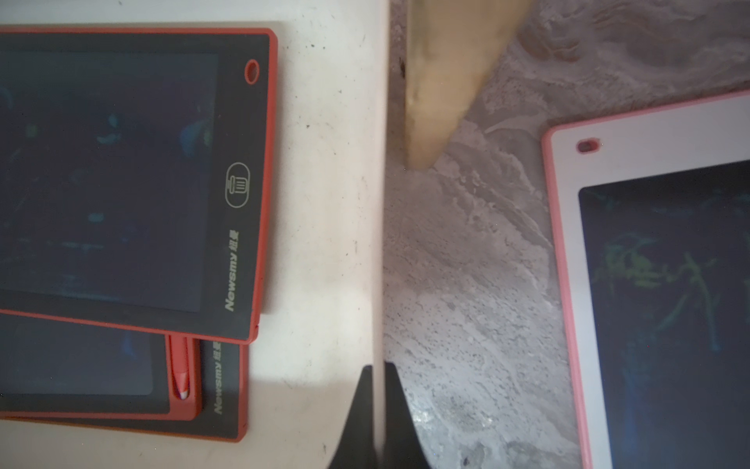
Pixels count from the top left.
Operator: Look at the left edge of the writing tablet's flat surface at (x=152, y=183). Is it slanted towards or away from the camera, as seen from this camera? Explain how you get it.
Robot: Normal (right, down, forward): x=-0.09, y=0.03, z=-1.00
Result: Away from the camera
